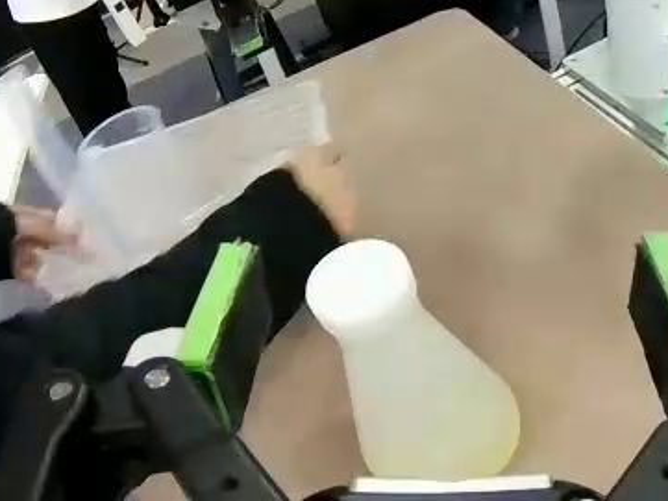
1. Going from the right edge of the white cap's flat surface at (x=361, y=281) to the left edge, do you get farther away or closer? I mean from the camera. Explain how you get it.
Normal (right, down, forward): [-0.33, -0.67, -0.66]
Result: farther away
